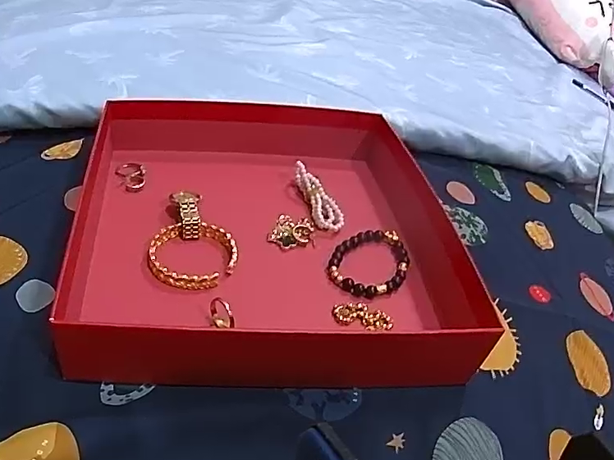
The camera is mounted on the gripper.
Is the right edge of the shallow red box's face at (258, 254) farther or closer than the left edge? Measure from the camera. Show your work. Normal (right, down, forward): (0.20, -0.76, -0.62)
Result: farther
